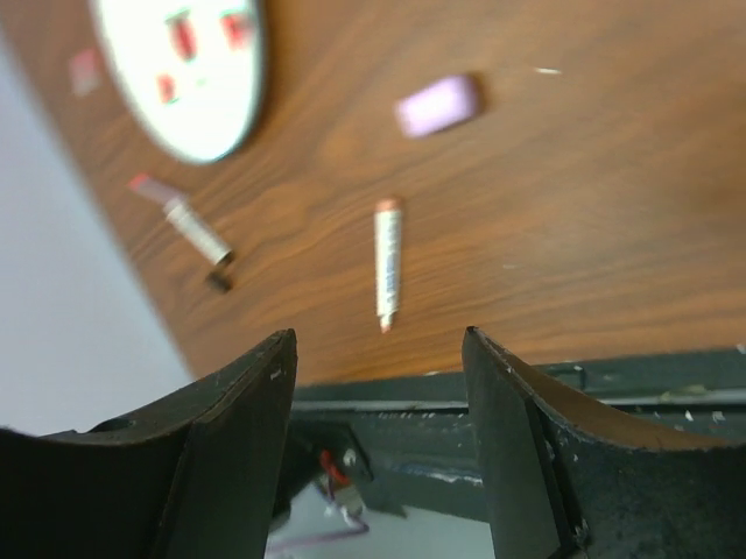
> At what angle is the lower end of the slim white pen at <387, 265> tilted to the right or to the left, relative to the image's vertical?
left by 1°
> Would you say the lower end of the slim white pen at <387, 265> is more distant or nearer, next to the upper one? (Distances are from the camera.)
more distant
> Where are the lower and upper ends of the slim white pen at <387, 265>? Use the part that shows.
<386, 332> and <388, 198>
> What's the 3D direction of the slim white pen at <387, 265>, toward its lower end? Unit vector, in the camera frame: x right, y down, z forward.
(0.01, 0.86, 0.51)
